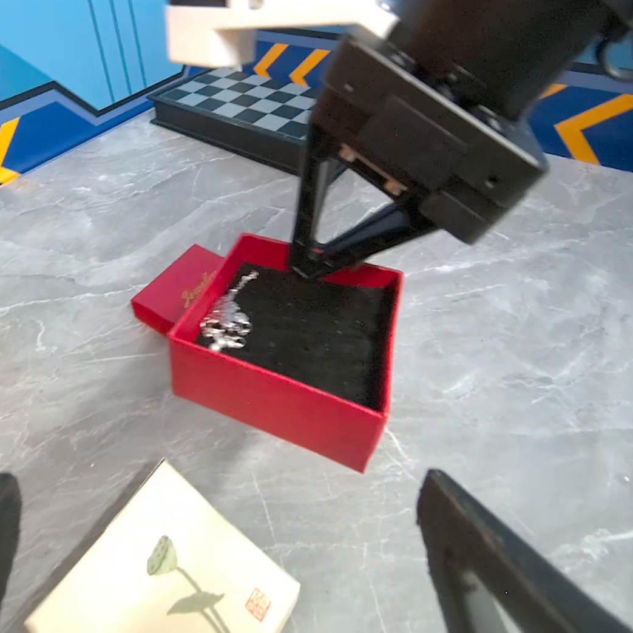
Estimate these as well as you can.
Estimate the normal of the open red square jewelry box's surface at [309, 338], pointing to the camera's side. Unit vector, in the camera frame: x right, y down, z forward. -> [0.14, -0.74, -0.66]
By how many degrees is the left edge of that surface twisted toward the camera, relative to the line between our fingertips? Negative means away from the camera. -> 0
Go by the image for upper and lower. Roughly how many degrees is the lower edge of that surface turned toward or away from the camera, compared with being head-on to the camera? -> Toward the camera by 45°
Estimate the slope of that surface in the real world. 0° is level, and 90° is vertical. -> 7°
